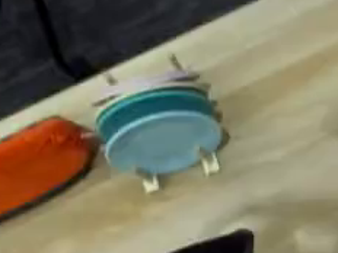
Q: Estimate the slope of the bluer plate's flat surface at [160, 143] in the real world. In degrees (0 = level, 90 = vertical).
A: 78°.
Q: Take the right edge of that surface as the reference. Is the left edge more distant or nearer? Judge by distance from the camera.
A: Nearer.
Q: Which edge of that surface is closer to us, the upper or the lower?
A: Upper.
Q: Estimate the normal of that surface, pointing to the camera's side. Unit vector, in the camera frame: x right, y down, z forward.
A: (0.21, 0.81, -0.54)
